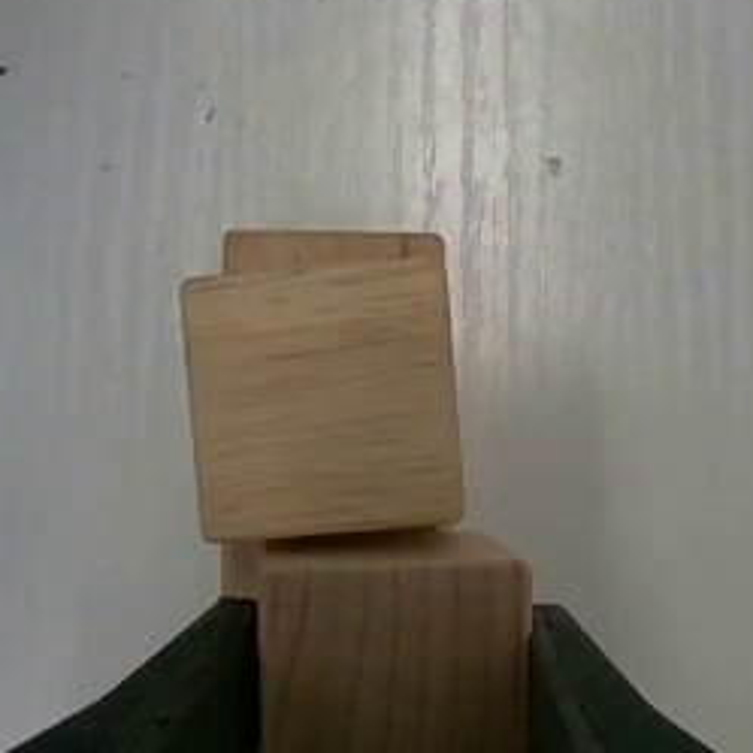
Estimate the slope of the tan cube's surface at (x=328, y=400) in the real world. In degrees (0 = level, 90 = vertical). 0 degrees
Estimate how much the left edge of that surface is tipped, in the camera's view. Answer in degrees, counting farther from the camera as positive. 5
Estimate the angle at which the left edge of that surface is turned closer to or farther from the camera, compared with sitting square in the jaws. Closer to the camera by 1 degree
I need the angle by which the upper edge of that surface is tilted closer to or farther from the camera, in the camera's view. Farther from the camera by 1 degree
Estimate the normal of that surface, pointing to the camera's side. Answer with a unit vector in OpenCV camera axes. (-0.04, -0.04, -1.00)
